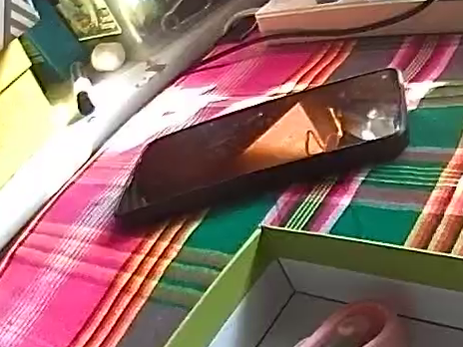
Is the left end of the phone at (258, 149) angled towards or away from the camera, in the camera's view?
away

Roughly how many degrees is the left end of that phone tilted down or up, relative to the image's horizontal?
down by 17°

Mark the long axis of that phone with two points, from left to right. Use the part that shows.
(108, 200) and (411, 106)

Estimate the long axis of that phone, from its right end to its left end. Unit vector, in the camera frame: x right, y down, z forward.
[-0.90, 0.27, 0.34]

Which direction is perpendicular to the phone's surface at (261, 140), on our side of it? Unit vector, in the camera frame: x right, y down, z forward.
[-0.42, -0.77, -0.49]

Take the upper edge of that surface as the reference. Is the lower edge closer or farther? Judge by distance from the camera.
closer

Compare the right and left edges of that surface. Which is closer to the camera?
right

